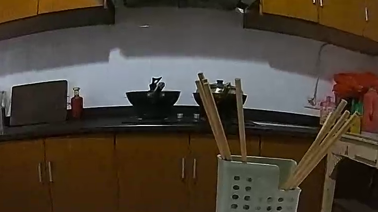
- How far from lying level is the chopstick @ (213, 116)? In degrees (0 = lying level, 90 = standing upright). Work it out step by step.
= Ends: upper (198, 73); lower (227, 160)
Axis, lower to upper (right, down, forward): x=-0.32, y=-0.93, z=-0.17
Up: x=0.04, y=-1.00, z=0.00
Result: 67°
